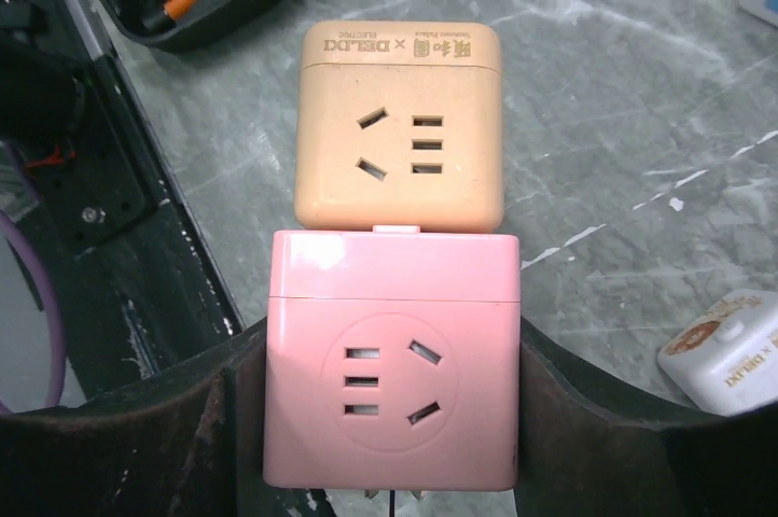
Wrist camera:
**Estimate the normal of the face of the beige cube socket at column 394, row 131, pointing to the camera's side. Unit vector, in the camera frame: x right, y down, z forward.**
(-0.05, -0.13, -0.99)

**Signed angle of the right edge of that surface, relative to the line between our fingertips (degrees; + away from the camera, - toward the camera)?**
1

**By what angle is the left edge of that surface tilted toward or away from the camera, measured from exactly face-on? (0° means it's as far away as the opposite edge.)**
away by 2°

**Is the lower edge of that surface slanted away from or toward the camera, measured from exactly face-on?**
toward

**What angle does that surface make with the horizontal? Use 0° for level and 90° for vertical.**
13°

